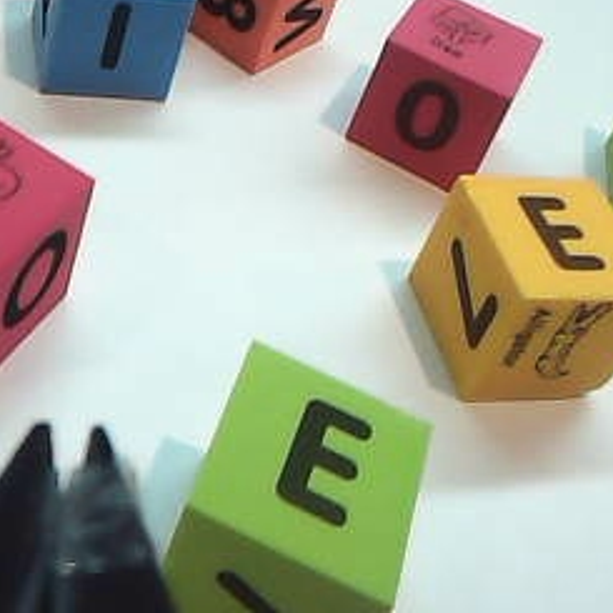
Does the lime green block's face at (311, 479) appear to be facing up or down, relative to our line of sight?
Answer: up
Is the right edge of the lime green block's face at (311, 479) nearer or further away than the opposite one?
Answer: further away
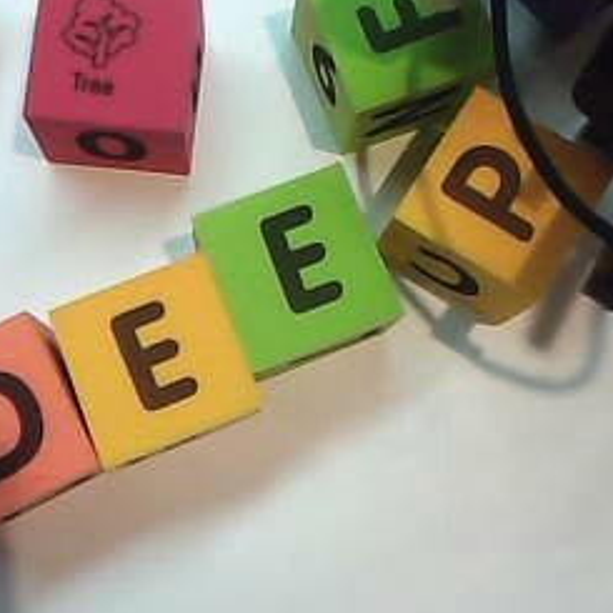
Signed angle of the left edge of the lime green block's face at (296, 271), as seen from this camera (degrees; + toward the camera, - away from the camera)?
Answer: 5
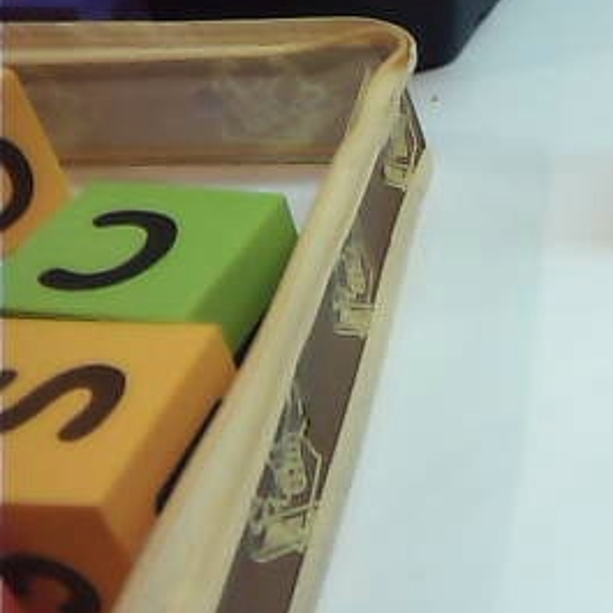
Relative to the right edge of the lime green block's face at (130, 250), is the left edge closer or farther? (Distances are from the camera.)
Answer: farther
